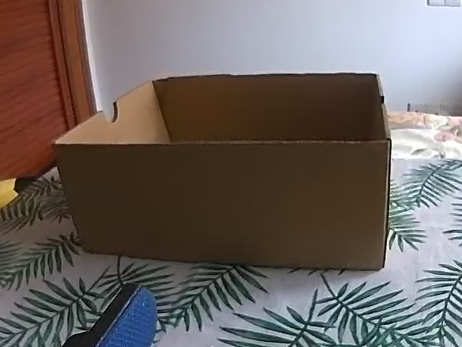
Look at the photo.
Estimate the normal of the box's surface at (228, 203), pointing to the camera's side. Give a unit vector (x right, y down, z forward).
x=-0.25, y=0.47, z=-0.85
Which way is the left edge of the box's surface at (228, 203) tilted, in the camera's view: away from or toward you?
Away
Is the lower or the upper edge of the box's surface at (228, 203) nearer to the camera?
Upper
